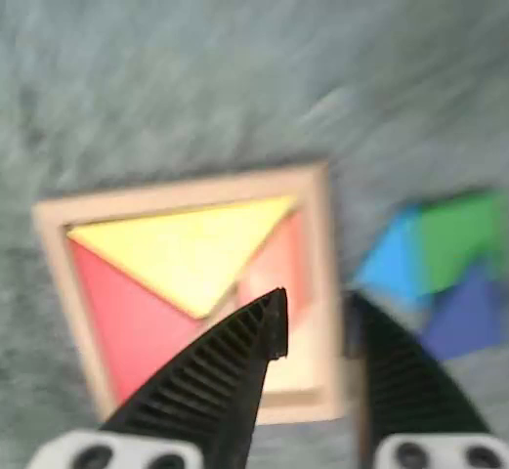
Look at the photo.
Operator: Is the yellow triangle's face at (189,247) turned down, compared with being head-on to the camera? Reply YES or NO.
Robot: YES
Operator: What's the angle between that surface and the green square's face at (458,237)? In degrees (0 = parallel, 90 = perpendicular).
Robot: 1 deg
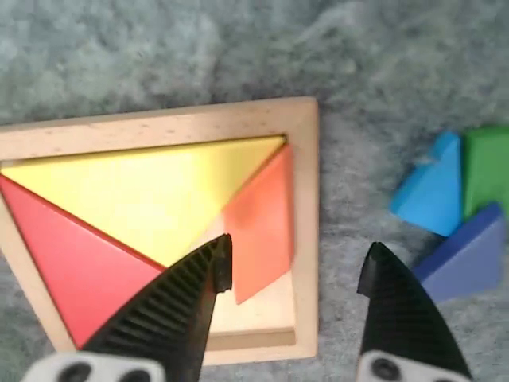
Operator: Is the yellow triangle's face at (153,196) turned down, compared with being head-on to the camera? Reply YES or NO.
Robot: YES
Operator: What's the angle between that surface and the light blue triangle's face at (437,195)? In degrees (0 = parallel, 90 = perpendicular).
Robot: 5 deg
